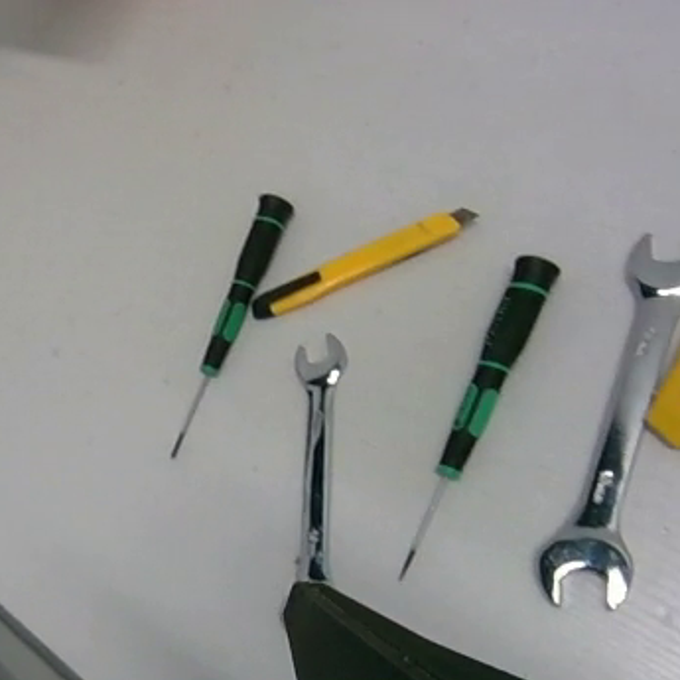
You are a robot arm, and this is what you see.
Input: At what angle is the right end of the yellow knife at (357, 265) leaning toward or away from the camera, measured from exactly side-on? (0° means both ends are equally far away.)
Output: 4° toward
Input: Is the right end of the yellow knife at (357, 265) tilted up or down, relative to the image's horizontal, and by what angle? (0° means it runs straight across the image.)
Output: 25° up
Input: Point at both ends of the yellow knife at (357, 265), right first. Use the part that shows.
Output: (475, 211) and (251, 313)
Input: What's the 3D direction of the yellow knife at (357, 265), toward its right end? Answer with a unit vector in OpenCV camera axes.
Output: x=0.92, y=-0.38, z=-0.12
